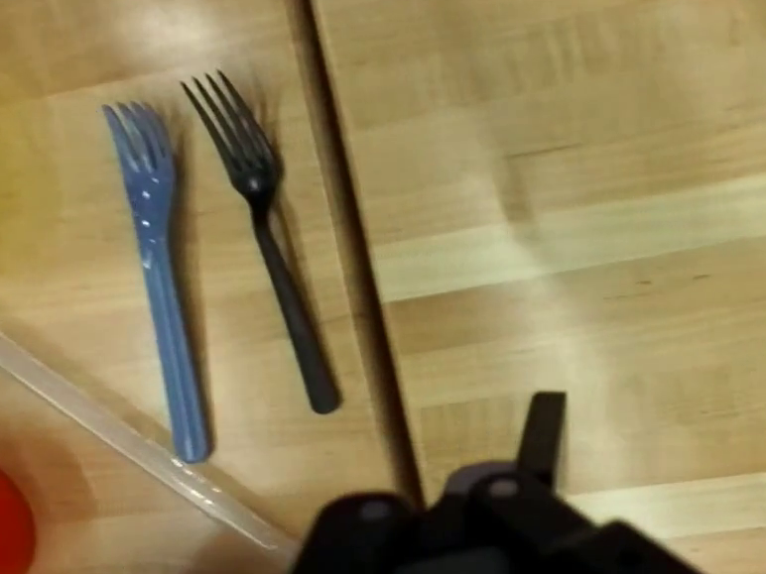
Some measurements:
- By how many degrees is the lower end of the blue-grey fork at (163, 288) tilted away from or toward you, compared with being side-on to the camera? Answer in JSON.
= {"direction": "away", "degrees": 4}
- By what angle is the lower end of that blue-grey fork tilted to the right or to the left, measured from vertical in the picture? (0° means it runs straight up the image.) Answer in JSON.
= {"direction": "right", "degrees": 10}
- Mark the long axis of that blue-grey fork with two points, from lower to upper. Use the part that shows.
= (192, 463) and (132, 102)
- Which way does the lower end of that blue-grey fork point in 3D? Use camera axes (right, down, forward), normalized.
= (0.09, 0.99, 0.09)
